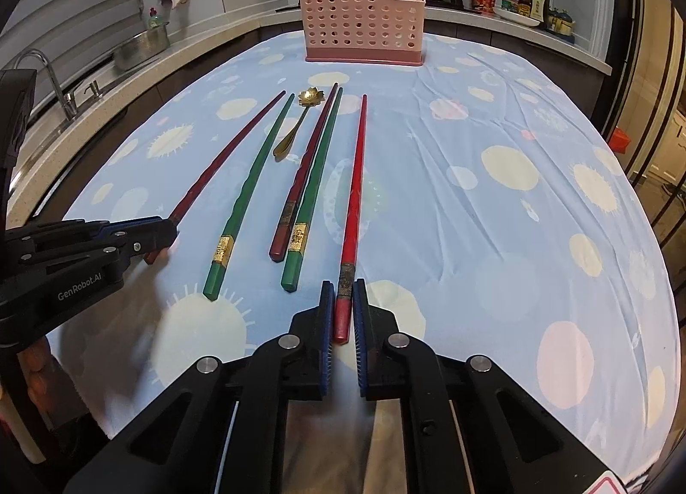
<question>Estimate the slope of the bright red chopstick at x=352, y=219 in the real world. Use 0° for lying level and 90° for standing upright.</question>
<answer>1°</answer>
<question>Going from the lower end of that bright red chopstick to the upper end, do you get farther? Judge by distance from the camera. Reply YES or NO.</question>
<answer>YES</answer>
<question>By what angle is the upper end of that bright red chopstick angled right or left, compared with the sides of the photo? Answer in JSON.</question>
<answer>{"direction": "right", "degrees": 6}</answer>
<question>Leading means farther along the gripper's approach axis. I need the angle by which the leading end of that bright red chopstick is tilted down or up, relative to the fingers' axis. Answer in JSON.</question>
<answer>{"direction": "up", "degrees": 36}</answer>
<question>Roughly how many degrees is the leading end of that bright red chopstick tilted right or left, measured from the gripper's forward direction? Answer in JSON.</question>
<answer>{"direction": "right", "degrees": 7}</answer>
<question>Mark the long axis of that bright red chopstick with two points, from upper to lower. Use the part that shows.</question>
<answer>x=365, y=94 and x=339, y=345</answer>
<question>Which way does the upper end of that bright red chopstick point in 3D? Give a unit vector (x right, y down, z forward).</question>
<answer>(0.10, -0.82, 0.56)</answer>
